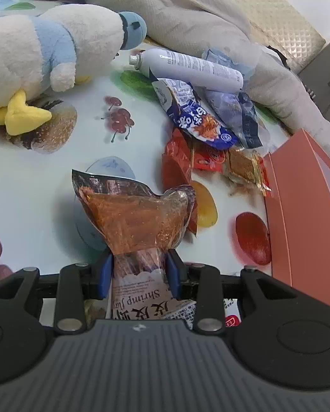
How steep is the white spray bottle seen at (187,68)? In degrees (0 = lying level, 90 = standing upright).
9°

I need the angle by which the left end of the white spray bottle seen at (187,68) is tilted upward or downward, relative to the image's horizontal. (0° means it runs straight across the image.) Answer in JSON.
{"direction": "up", "degrees": 14}

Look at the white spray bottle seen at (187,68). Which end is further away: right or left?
right

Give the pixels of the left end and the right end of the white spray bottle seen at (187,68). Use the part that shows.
(129,56) and (243,86)

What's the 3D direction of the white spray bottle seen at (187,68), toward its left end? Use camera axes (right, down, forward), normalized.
x=-0.90, y=0.03, z=-0.44

